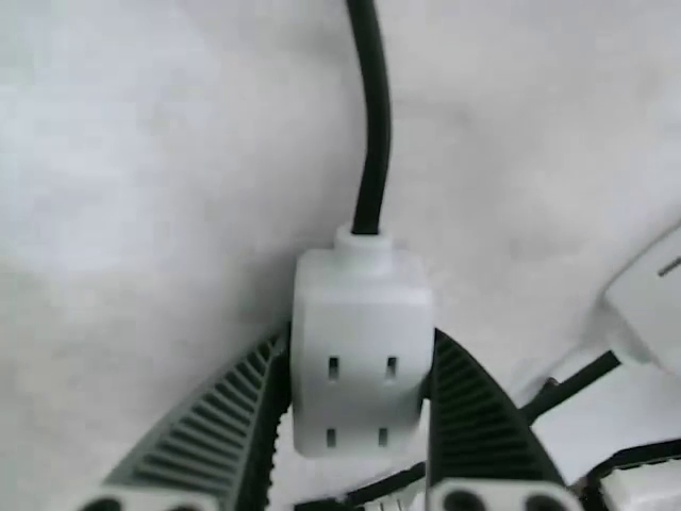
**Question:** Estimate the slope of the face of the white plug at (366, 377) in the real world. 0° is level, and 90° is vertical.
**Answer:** 15 deg.

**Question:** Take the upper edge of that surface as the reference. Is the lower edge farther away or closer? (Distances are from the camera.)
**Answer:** Farther away.

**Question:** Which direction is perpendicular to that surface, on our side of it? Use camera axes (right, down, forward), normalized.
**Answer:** [0.05, 0.44, -0.90]

